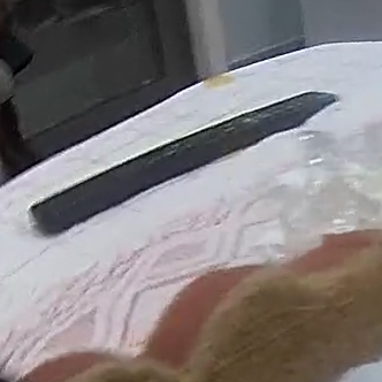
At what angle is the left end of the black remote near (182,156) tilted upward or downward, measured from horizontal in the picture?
down by 24 degrees
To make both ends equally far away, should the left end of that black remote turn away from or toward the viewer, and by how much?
turn it away from the viewer by 18 degrees
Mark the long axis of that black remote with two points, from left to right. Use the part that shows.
(34,227) and (336,95)
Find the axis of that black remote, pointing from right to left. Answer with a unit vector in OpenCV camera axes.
[-0.89, 0.36, -0.29]
